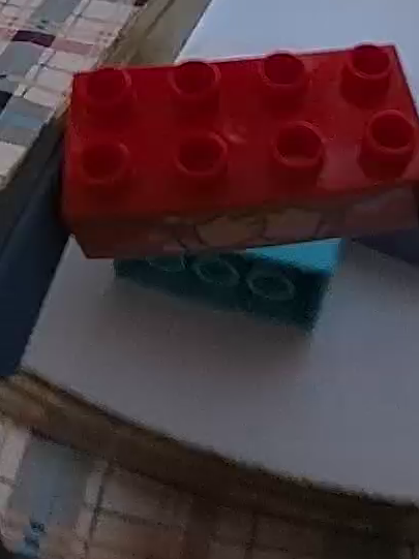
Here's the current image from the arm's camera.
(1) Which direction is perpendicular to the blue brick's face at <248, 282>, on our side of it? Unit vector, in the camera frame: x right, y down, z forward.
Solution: x=-0.31, y=0.78, z=-0.54
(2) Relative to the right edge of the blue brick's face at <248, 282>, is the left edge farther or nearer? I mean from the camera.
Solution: farther
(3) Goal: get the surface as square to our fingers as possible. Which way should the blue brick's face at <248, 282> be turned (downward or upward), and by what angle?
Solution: turn it upward by 12 degrees
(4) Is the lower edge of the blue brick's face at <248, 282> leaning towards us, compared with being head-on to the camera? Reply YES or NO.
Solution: NO
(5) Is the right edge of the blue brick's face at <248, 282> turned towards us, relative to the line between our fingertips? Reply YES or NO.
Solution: YES
